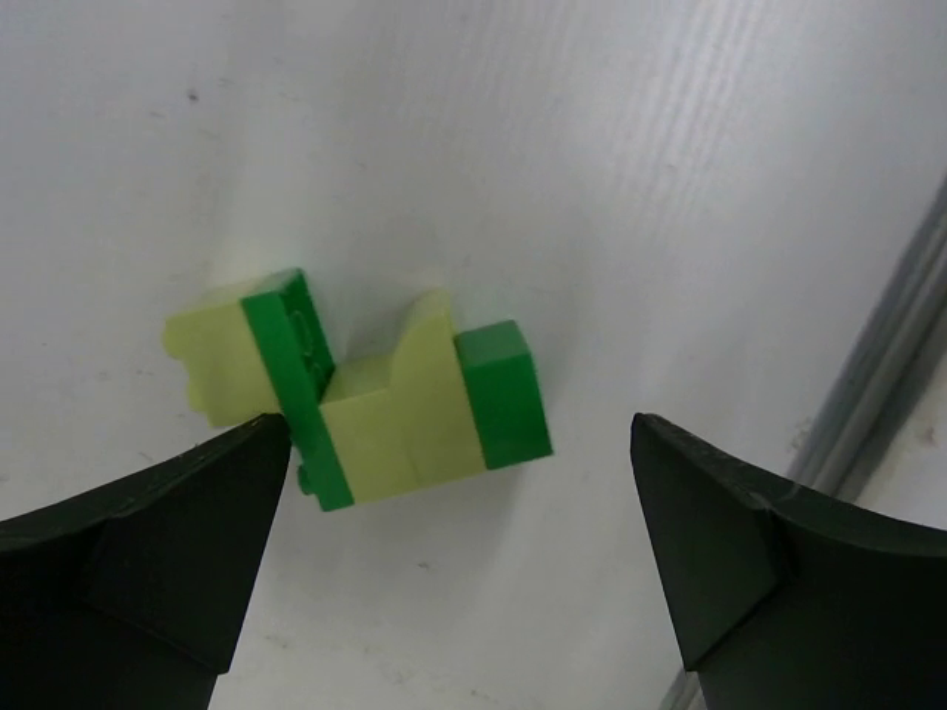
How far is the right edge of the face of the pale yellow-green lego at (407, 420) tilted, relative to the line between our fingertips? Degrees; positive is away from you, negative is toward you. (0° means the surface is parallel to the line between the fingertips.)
4
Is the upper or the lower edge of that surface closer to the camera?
The upper edge.
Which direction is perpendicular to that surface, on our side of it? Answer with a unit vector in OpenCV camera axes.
x=0.07, y=0.33, z=-0.94
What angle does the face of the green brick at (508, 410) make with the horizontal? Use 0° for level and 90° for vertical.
1°.
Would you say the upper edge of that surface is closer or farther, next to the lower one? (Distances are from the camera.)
Closer.
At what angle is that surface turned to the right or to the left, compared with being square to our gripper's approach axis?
To the right by 6°.
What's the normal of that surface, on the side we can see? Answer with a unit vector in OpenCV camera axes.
x=0.08, y=0.34, z=-0.94
